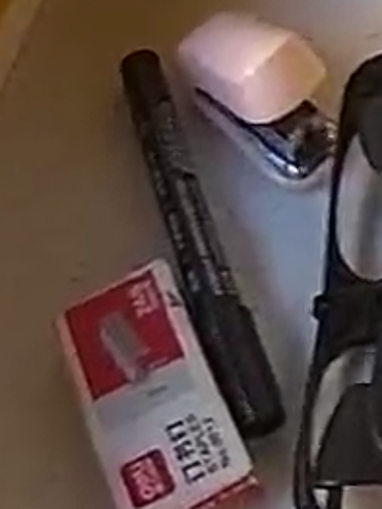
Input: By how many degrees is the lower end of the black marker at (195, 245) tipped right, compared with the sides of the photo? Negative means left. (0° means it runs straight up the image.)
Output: 19
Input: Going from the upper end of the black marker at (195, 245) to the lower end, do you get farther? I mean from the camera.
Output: No
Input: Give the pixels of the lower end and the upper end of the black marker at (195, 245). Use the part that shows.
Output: (266, 435) and (135, 51)
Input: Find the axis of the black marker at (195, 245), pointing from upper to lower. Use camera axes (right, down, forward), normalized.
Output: [0.28, 0.77, -0.57]
